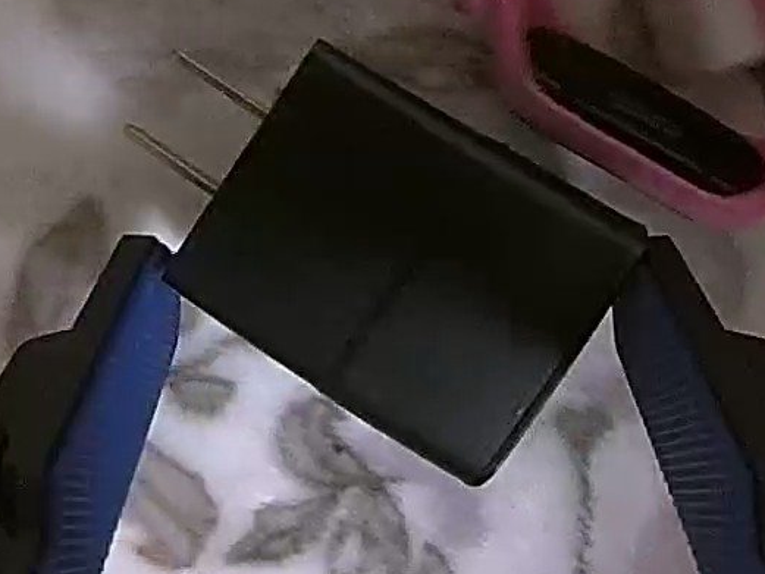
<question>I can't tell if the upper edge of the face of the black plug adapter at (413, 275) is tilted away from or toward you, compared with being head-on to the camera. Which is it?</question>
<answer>toward</answer>
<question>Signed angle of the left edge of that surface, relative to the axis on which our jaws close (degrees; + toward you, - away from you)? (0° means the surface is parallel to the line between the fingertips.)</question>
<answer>-3</answer>
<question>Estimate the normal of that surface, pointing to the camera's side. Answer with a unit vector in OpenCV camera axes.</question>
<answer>x=-0.04, y=0.17, z=-0.99</answer>
